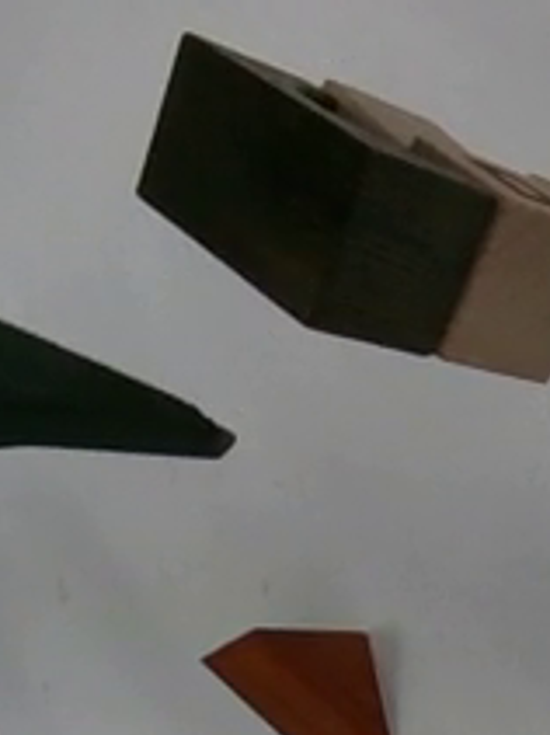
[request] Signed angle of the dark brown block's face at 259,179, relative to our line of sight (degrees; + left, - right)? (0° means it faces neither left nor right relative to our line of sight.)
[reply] 53
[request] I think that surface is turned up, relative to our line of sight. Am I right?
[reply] yep
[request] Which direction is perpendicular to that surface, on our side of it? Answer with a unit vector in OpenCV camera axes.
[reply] [-0.78, -0.11, -0.62]
